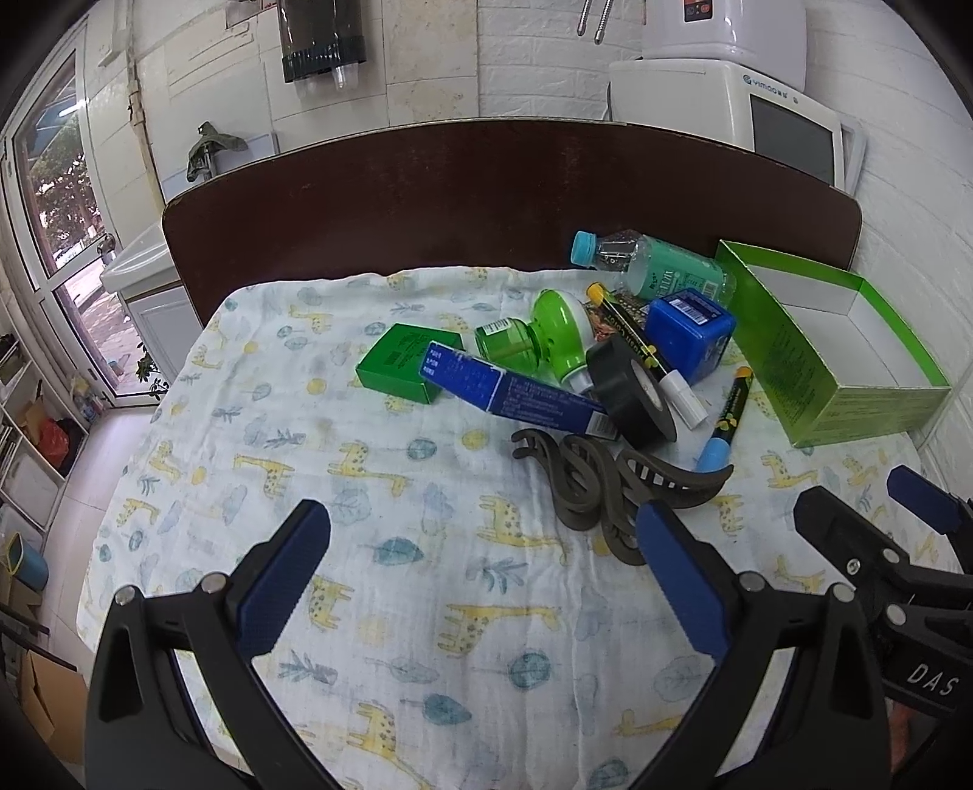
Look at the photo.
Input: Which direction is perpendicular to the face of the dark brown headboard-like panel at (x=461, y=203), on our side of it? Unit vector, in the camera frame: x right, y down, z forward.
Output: (0.00, 0.68, -0.73)
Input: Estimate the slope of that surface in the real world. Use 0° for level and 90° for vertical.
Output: 87°.
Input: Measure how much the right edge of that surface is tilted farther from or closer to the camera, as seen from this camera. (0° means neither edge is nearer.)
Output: 4° closer to the camera.
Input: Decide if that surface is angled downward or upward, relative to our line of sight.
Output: Downward.
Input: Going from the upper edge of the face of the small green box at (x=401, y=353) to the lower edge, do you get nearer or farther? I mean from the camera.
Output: Nearer.
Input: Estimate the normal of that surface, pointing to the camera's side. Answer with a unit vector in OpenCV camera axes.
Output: (-0.06, -0.69, -0.72)
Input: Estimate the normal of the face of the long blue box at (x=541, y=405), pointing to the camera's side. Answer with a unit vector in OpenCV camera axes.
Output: (0.61, 0.30, -0.74)
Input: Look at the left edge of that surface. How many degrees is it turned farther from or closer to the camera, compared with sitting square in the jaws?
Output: 37° closer to the camera.
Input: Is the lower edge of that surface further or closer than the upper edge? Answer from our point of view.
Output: Further.
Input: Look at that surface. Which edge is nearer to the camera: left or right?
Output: The left edge.
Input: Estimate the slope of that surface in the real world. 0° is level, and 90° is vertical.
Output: 73°.
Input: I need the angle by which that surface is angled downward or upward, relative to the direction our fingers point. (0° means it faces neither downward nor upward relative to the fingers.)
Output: 7° downward.
